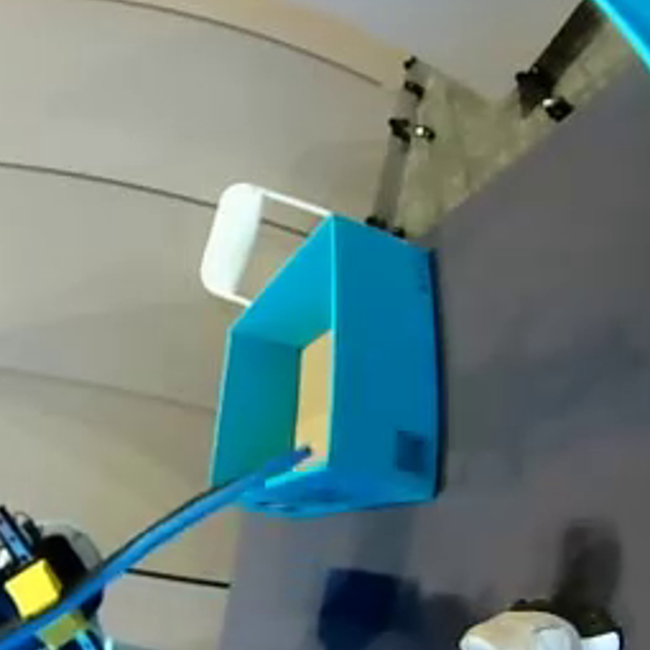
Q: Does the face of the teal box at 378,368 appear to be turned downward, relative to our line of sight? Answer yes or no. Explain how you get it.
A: Normal (right, down, forward): (0.50, -0.39, -0.77)
Result: no
